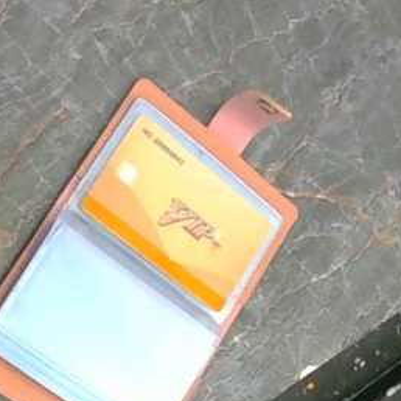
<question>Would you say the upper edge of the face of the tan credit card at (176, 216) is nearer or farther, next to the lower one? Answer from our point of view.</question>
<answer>farther</answer>
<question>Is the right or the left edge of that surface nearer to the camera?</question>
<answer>the left edge</answer>
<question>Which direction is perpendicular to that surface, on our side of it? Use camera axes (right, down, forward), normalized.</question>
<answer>x=0.46, y=-0.19, z=-0.87</answer>
